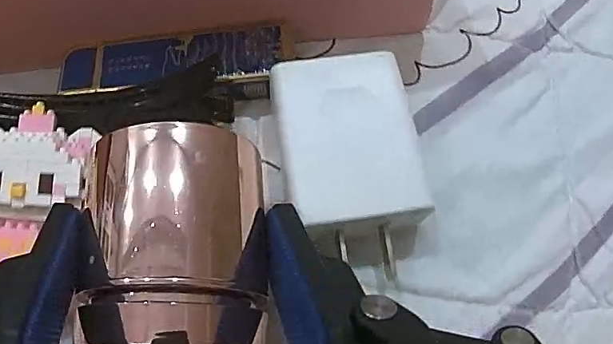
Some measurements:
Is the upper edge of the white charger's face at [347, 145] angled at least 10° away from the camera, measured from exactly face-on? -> yes
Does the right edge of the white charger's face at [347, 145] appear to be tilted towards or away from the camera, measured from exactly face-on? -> away from the camera
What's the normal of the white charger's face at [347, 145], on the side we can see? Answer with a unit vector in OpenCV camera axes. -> (0.08, -0.38, -0.92)
